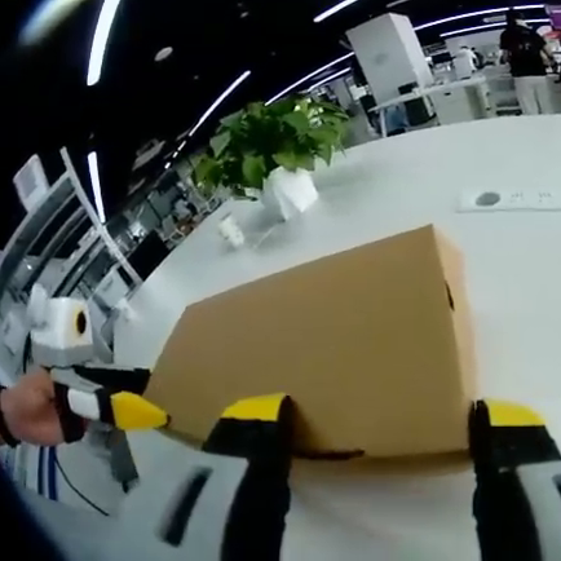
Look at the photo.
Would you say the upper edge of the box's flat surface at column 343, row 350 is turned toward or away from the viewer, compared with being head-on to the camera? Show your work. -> Normal (right, down, forward): x=-0.56, y=-0.70, z=-0.44
Result: Away from the viewer.
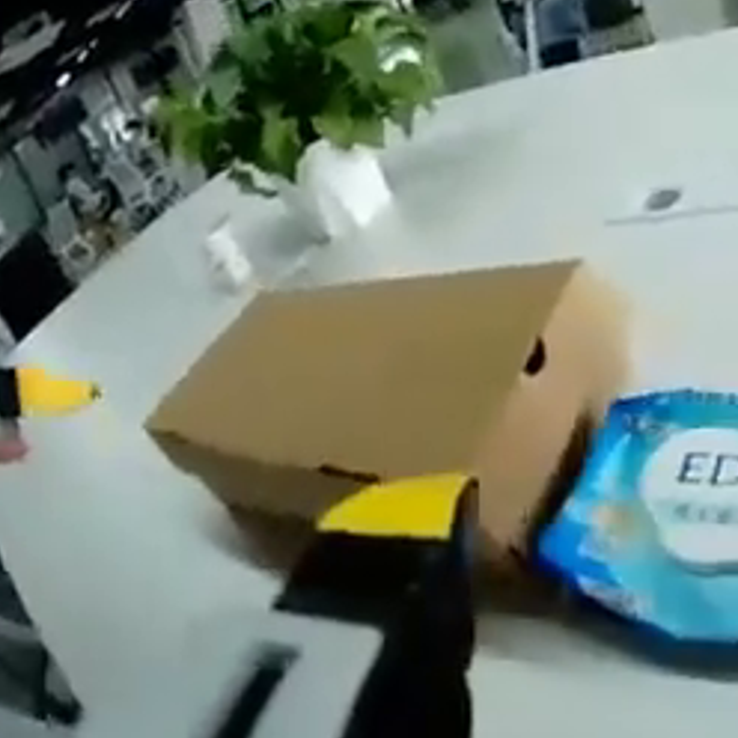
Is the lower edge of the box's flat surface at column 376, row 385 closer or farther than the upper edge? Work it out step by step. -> Normal (right, down, forward): x=-0.52, y=-0.69, z=-0.51
Result: Closer.
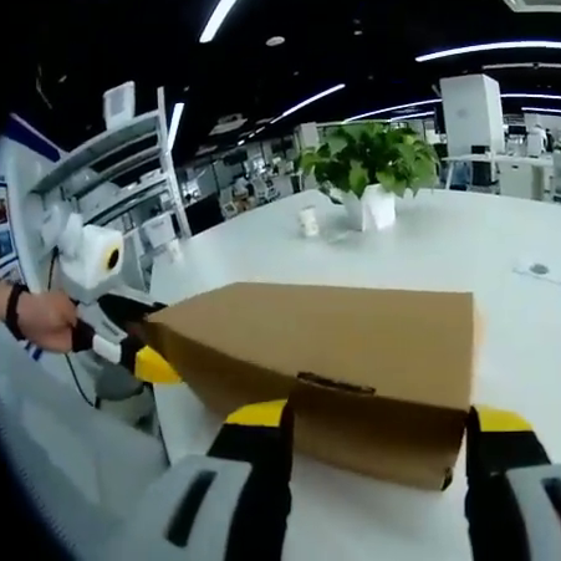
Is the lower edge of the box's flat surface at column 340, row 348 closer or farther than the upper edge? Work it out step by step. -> Normal (right, down, forward): x=-0.18, y=-0.94, z=-0.28
Result: Closer.
